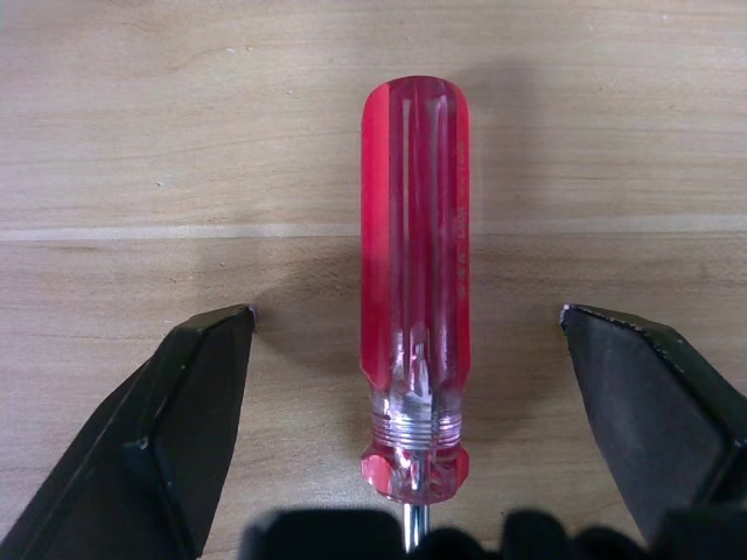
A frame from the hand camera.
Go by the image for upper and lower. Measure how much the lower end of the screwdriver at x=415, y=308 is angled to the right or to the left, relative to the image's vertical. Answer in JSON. {"direction": "right", "degrees": 1}
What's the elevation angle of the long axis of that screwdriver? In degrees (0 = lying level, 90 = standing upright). 2 degrees
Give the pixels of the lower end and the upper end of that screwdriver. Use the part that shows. x=417, y=551 and x=412, y=77
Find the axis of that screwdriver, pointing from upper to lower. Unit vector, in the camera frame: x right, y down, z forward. (0.01, 1.00, -0.03)
